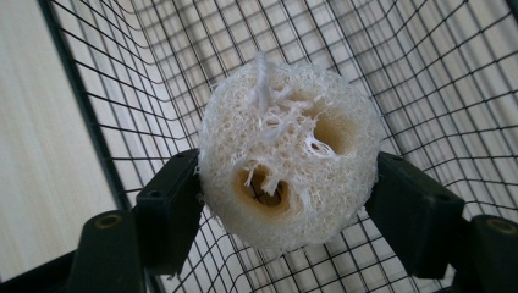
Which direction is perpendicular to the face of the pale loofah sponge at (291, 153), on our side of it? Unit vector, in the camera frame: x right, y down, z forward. x=0.06, y=0.10, z=-0.99
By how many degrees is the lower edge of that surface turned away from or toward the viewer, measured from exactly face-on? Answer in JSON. {"direction": "away", "degrees": 7}
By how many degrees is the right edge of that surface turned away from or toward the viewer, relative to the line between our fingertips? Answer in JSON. {"direction": "away", "degrees": 3}
